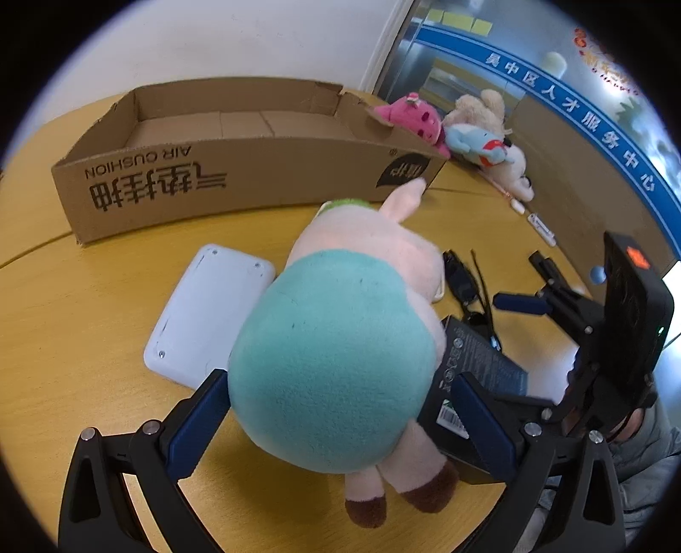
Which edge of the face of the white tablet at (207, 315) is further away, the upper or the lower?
The upper edge
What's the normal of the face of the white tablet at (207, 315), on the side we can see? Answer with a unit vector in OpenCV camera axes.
[0.30, -0.61, -0.73]
